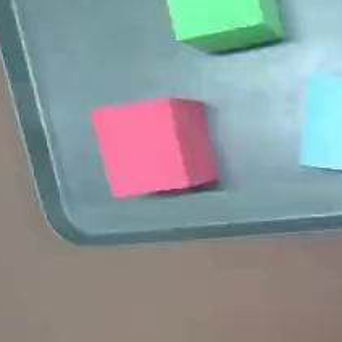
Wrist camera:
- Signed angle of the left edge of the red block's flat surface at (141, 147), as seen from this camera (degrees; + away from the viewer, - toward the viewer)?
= 24
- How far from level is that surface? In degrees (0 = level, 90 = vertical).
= 6°
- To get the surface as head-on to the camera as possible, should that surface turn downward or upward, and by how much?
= Turn it upward by 9°
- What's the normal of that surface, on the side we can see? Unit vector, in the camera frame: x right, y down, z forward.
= x=-0.36, y=0.17, z=-0.92
